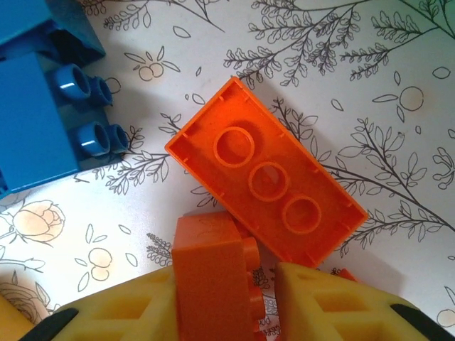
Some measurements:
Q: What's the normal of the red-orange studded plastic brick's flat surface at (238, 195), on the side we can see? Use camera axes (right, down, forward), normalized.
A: [0.01, 0.11, -0.99]
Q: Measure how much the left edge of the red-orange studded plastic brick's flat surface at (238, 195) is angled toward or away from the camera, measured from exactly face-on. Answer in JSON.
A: {"direction": "toward", "degrees": 3}
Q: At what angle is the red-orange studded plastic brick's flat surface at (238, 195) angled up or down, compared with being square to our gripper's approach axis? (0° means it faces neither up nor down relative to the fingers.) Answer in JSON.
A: {"direction": "up", "degrees": 19}
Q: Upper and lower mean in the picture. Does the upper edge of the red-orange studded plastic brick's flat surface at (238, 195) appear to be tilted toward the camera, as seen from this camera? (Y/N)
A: Y
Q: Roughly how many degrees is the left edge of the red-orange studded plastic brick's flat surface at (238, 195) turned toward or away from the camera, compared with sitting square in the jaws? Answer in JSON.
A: {"direction": "toward", "degrees": 1}
